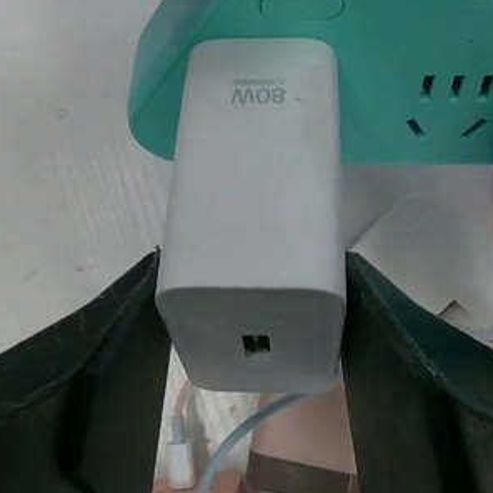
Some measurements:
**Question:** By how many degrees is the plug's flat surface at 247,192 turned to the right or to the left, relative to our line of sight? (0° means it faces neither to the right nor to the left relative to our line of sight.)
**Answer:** To the left by 5 degrees.

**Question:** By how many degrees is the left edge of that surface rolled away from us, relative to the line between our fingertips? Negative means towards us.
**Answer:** 3

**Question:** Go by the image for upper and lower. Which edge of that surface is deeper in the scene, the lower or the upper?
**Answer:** The upper edge.

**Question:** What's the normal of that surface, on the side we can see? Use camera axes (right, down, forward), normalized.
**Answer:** x=-0.08, y=-0.37, z=-0.93

